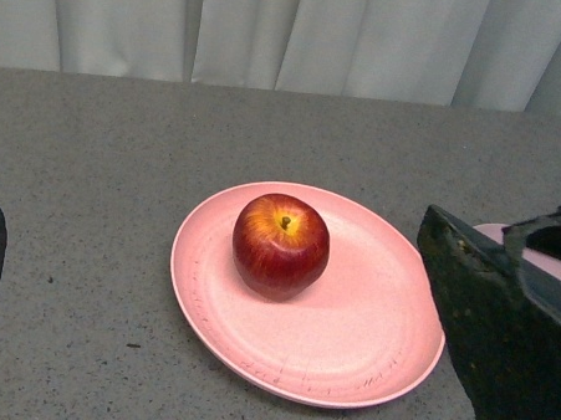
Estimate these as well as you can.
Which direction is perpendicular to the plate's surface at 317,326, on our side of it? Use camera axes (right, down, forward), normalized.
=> [0.20, -0.72, -0.66]
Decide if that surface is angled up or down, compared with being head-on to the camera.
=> up
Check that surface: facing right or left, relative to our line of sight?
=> right
